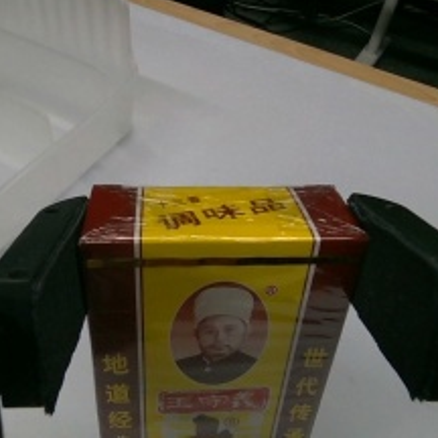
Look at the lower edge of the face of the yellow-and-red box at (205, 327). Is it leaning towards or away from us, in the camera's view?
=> Away.
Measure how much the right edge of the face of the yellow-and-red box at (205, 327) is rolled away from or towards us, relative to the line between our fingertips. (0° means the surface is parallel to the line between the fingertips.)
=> Away by 3°.
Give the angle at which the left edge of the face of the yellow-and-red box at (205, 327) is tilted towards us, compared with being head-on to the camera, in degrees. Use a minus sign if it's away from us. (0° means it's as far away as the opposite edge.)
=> 7
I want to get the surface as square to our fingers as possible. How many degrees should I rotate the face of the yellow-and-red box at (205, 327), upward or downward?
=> Turn it up by 9°.
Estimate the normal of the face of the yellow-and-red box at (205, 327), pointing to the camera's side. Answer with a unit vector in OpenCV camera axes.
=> (0.12, 0.50, -0.86)
